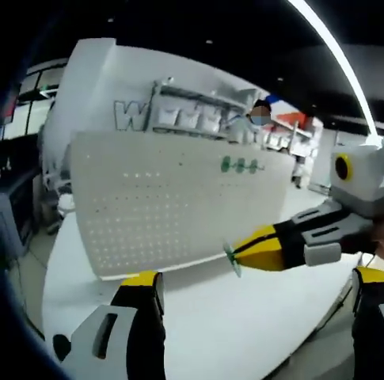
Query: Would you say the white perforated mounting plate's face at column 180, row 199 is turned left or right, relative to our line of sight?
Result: right
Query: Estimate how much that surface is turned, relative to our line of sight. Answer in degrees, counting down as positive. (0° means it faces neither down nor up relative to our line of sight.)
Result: 22
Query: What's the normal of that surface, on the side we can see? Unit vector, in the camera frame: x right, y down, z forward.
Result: (0.38, 0.31, -0.87)
